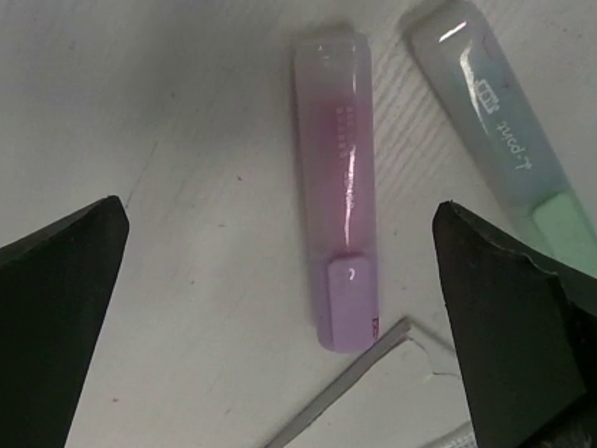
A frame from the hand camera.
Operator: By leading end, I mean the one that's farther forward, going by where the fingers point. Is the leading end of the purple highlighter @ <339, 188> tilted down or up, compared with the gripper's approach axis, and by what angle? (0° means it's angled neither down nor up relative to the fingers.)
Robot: Up by 56°.
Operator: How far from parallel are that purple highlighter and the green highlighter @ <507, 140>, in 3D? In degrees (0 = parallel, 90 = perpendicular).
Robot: 30°.
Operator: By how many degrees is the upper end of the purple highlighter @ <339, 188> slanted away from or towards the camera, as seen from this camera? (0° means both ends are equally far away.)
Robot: Towards by 23°.
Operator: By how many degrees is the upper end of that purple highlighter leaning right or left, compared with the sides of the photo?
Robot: Left by 3°.
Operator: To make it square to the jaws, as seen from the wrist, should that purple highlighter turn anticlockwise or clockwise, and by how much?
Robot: Turn it clockwise by 5°.
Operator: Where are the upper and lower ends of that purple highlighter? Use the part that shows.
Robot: <331, 31> and <348, 352>
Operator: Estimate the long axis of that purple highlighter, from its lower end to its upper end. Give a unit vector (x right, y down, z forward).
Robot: (-0.07, -0.91, -0.42)
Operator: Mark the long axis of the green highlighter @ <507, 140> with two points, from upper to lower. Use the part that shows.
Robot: <435, 10> and <584, 279>
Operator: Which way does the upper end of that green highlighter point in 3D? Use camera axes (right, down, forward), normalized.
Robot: (-0.55, -0.71, -0.43)
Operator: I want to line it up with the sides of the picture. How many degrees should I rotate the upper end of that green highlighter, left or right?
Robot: Turn it right by 29°.
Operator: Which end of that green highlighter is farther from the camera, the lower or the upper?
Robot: Lower.
